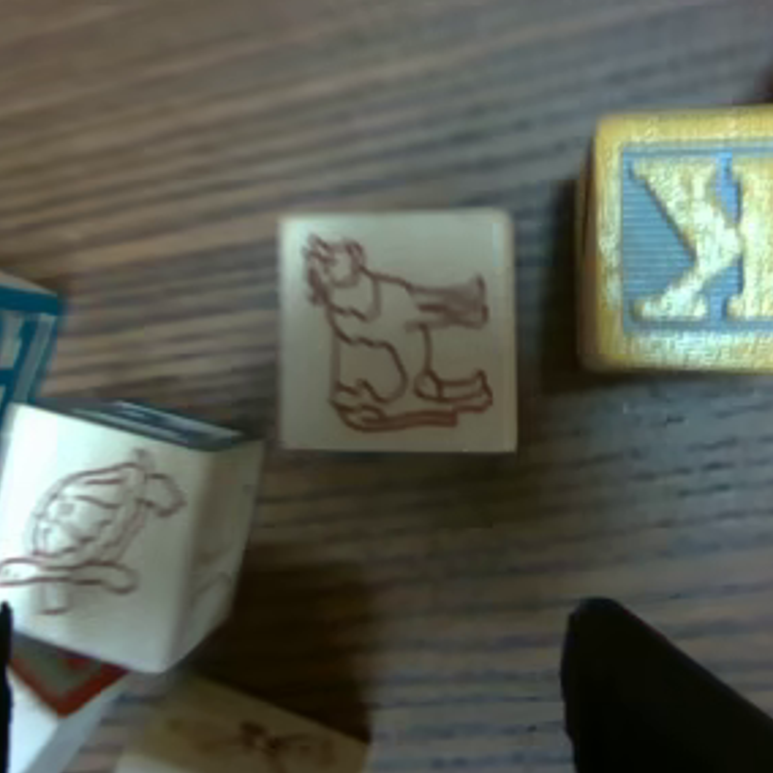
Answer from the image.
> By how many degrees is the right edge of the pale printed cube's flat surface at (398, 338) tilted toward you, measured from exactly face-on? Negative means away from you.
7
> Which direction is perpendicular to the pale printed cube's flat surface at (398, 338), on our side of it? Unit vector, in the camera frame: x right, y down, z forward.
[-0.14, 0.01, -0.99]
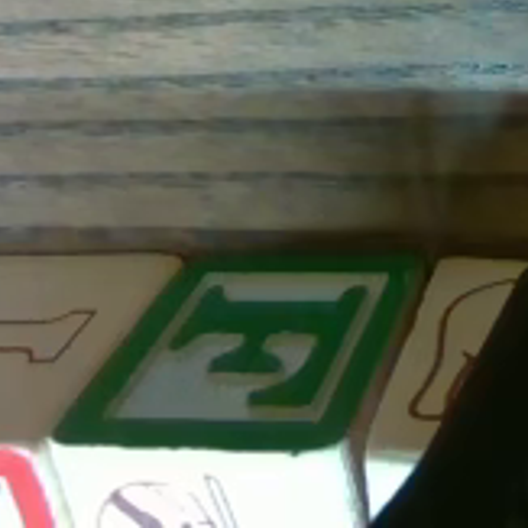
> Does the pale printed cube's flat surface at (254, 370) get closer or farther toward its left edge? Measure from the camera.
Farther.
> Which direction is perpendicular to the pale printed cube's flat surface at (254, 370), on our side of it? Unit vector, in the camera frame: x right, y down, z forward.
[-0.21, -0.83, -0.52]
